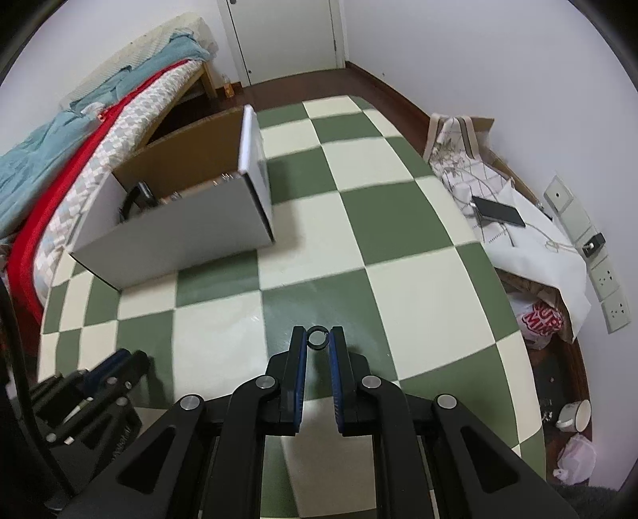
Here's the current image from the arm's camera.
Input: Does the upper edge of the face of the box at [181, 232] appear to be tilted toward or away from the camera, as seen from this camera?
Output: Toward
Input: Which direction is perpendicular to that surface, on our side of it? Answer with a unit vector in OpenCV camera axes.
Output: (0.20, 0.82, -0.54)
